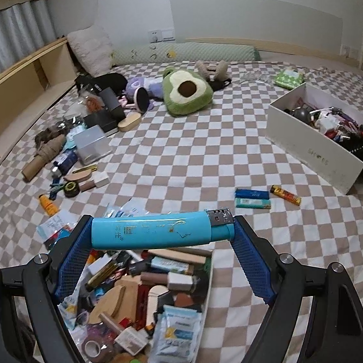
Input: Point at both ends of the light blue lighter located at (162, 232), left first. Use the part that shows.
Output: (91, 235) and (233, 222)
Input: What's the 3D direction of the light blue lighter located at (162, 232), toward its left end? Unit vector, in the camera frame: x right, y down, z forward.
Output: (-0.99, 0.09, -0.11)
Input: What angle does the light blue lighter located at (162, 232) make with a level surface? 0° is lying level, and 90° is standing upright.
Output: 8°.
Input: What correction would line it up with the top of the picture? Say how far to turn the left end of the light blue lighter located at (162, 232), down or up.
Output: Turn it 5° up.
